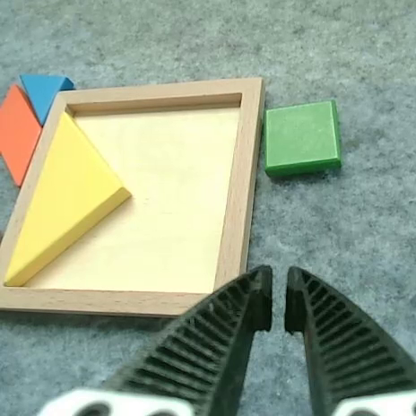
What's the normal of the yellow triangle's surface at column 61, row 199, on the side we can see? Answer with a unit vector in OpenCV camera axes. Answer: [-0.37, -0.39, -0.84]
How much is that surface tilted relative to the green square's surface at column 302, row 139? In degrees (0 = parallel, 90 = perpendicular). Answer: 1 degree
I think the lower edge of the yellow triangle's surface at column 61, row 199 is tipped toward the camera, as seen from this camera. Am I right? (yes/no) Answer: yes
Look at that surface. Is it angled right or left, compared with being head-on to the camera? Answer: left
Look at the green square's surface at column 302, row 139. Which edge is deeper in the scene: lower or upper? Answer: the upper edge
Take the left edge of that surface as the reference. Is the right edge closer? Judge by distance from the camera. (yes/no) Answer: yes
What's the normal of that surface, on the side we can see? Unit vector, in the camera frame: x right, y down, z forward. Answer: [-0.38, -0.39, -0.84]
